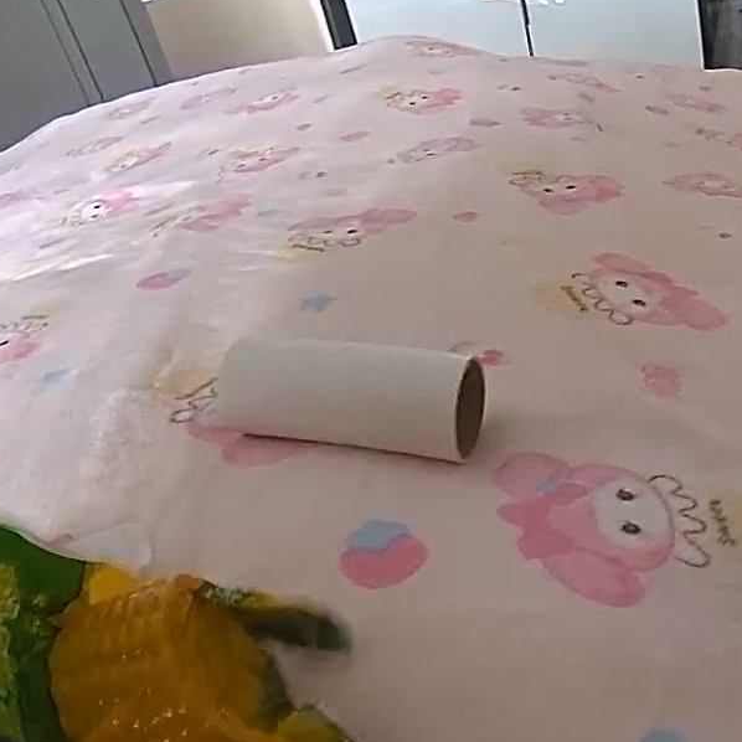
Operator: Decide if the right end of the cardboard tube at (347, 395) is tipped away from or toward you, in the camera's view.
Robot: Toward.
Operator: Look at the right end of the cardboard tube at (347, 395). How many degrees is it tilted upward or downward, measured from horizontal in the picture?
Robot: Down by 7°.
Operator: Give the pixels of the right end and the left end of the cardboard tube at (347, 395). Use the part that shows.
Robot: (483, 417) and (209, 382)
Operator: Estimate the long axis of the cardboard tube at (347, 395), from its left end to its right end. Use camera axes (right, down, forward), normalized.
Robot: [0.91, 0.11, -0.39]
